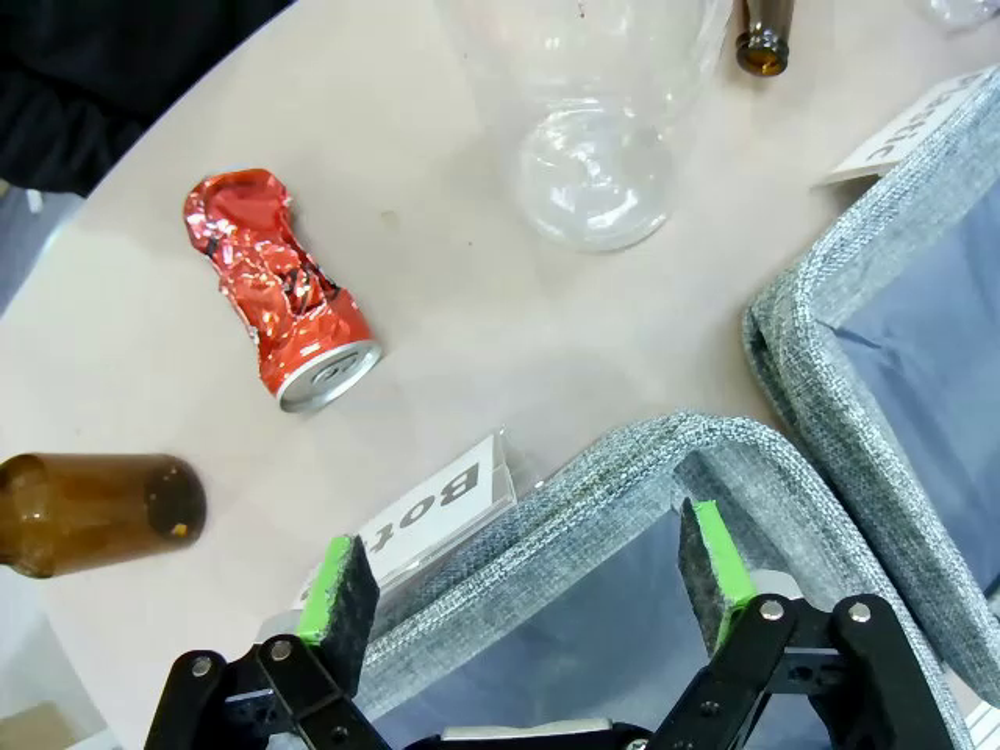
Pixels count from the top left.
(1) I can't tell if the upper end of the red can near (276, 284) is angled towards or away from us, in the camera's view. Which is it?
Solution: away
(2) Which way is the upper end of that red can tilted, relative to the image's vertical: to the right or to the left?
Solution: left
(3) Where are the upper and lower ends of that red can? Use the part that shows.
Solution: (216, 172) and (341, 394)
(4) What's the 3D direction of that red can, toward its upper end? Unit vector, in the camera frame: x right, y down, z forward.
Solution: (-0.58, -0.77, 0.26)
